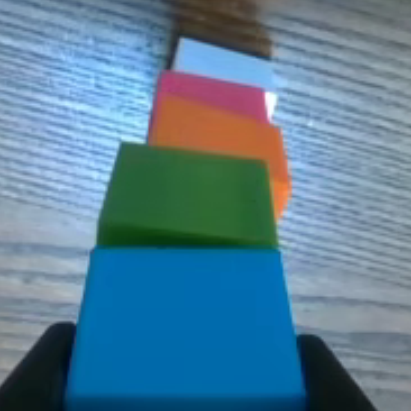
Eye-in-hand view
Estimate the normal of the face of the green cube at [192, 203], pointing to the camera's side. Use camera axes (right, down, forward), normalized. (0.05, -0.79, -0.61)
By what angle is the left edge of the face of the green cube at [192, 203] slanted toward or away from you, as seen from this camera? toward me by 4°
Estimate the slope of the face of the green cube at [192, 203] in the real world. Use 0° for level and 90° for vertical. 82°
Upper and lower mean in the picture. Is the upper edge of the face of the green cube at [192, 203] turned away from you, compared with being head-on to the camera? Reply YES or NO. YES
